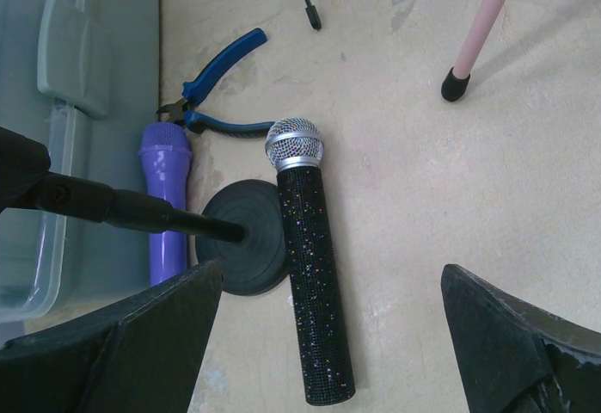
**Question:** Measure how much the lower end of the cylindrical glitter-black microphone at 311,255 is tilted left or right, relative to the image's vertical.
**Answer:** Right by 7 degrees

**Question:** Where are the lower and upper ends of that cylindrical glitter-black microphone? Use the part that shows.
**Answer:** 331,404 and 293,117

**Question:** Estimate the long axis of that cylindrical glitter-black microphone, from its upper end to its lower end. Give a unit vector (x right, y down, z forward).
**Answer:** (0.12, 0.97, -0.22)

